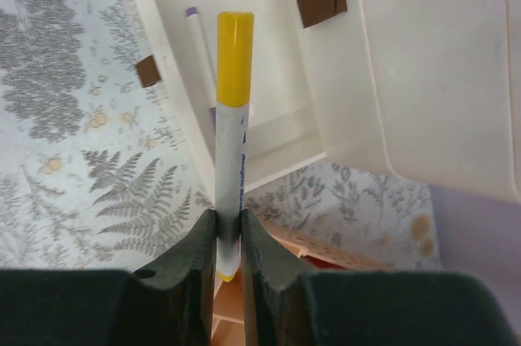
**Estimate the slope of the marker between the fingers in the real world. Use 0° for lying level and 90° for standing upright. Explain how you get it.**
Ends: upper 235,12; lower 226,281
Axis, lower to upper (right, down, forward): x=0.08, y=-0.87, z=-0.48
Up: x=0.41, y=0.17, z=-0.90
Result: 19°.

